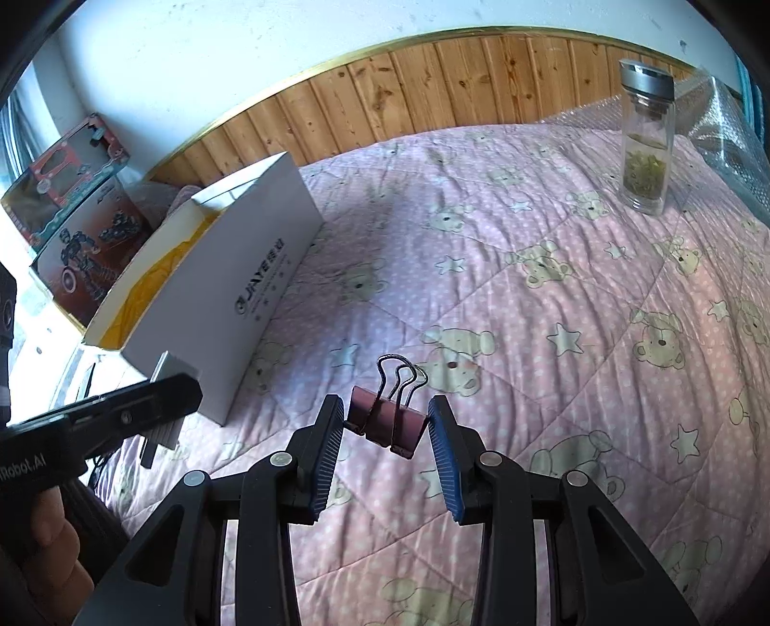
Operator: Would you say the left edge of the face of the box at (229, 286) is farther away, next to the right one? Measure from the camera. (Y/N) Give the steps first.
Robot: Normal (right, down, forward): x=0.94, y=-0.02, z=-0.34
Result: N
